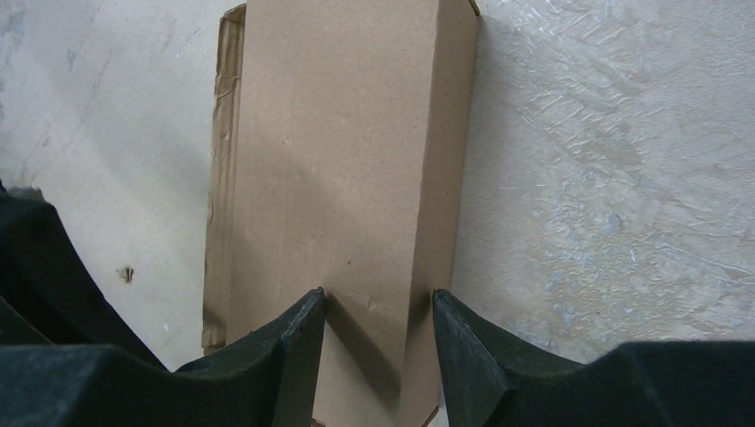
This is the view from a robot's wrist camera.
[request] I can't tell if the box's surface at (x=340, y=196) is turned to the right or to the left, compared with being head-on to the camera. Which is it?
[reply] Left
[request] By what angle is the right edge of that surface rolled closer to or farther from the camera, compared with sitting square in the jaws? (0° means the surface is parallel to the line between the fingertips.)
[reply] Closer by 27°
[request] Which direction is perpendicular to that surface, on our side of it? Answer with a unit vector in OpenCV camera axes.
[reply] [-0.46, 0.02, -0.89]
